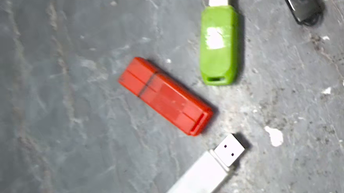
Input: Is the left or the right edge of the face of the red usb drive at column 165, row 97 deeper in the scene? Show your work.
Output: Normal (right, down, forward): [-0.59, -0.03, -0.81]
Result: left
